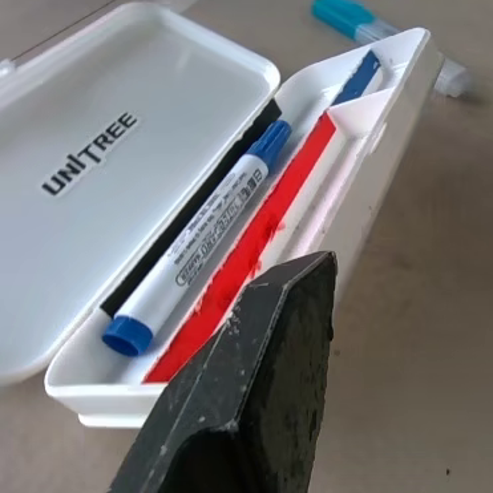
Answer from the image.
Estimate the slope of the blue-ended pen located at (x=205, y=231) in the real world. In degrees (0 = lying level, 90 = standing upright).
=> 6 degrees
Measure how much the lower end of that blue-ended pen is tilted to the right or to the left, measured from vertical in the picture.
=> left by 37 degrees
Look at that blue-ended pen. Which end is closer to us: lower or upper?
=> lower
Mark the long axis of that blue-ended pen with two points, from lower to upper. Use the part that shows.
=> (x=116, y=351) and (x=286, y=122)
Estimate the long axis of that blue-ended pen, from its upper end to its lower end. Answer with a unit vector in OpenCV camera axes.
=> x=-0.47, y=0.75, z=-0.47
